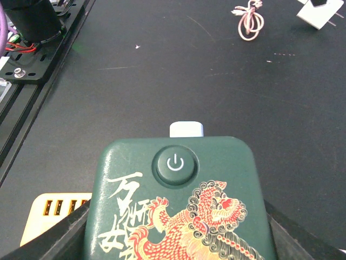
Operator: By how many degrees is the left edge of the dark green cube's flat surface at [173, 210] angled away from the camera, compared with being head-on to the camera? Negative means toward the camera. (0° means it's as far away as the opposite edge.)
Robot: -1
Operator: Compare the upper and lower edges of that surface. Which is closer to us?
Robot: the lower edge
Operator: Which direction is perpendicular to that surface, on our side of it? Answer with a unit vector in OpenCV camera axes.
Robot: [0.01, -0.49, -0.87]
